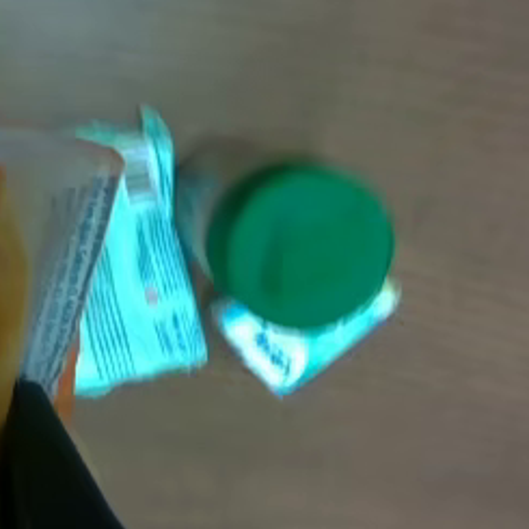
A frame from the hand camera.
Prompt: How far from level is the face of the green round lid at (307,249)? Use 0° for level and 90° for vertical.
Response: 2 deg

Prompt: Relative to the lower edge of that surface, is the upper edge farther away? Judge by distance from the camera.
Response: no

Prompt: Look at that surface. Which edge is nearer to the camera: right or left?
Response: the left edge

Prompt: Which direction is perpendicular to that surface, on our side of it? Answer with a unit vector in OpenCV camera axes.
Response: (0.37, 0.29, -0.88)

